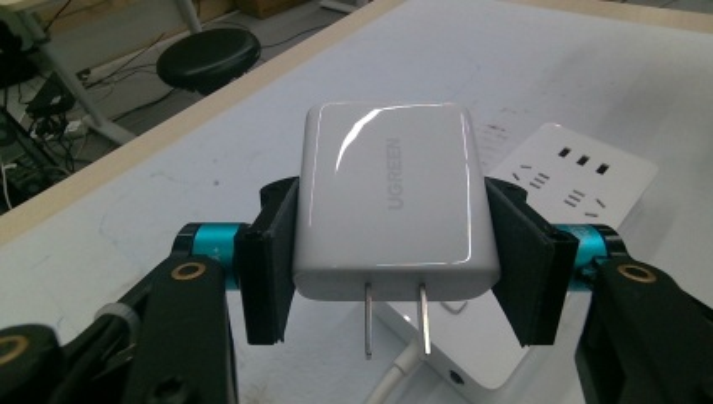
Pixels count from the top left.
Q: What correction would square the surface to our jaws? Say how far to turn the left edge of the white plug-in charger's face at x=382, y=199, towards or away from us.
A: turn it towards us by 1 degree
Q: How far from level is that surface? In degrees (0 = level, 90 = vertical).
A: 12 degrees
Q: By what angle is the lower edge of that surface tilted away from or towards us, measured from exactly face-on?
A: towards us by 32 degrees
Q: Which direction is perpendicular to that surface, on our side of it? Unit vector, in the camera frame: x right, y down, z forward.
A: (-0.01, -0.52, -0.85)
